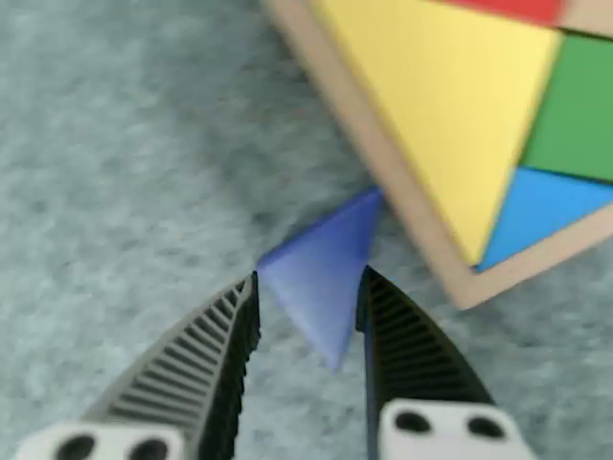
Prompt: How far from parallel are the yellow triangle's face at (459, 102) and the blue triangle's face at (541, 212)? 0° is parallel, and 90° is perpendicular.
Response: 4 degrees.

